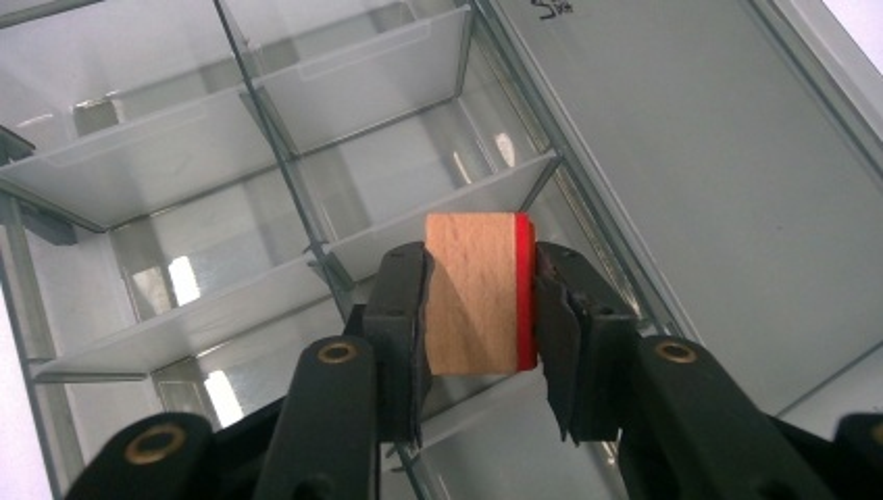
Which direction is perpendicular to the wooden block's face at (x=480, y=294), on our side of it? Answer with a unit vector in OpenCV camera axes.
[-0.02, 0.03, -1.00]
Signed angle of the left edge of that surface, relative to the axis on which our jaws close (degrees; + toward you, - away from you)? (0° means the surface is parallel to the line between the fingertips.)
-1
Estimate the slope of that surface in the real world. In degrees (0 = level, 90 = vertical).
17 degrees.
